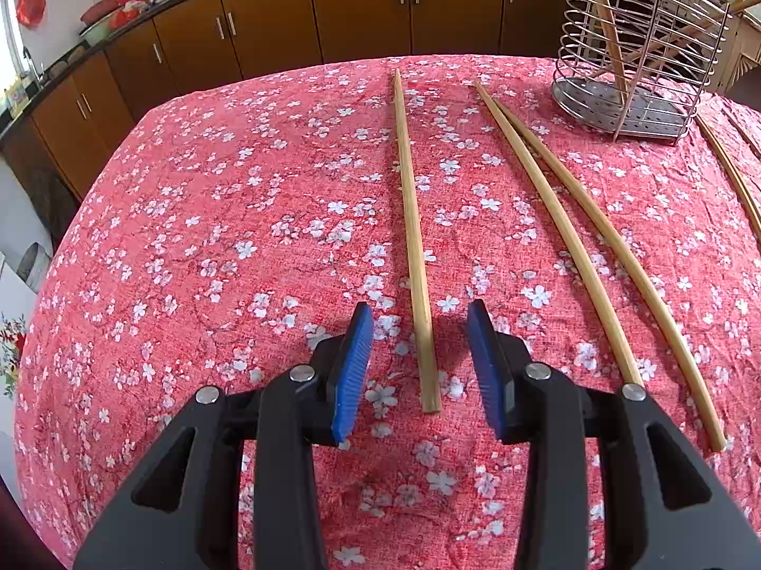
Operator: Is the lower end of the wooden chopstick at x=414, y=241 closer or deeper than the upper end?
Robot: closer
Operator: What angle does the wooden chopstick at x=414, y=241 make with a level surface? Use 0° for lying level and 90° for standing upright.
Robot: 0 deg
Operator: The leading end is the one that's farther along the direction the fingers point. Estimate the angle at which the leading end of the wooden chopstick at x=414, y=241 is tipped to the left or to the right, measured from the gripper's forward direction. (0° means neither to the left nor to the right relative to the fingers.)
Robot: to the left by 7 deg
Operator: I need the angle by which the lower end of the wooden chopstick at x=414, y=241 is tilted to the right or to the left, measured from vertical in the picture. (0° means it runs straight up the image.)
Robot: to the right by 6 deg
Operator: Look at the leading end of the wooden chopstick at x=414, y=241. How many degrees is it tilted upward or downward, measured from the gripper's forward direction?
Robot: upward by 36 deg
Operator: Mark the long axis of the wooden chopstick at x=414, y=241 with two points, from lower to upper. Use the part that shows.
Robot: x=432, y=412 and x=396, y=68
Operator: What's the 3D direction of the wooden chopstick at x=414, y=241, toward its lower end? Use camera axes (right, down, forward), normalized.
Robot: [0.03, 0.87, -0.49]
